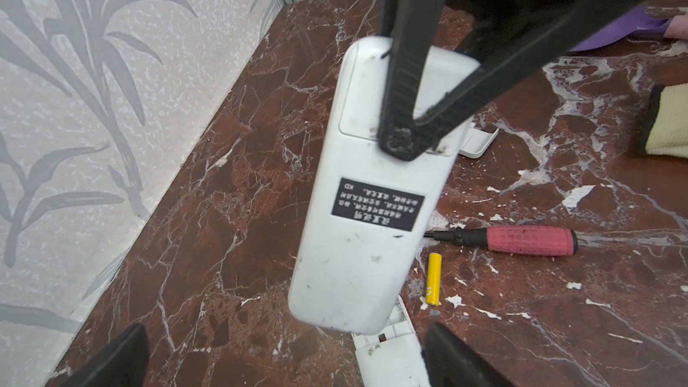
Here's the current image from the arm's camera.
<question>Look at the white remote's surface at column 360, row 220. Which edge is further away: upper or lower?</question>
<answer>the lower edge</answer>
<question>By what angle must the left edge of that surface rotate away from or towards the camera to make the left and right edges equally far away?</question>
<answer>turn it 7° away from the camera</answer>
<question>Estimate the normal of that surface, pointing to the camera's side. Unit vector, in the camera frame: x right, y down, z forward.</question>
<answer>x=0.06, y=0.39, z=-0.92</answer>
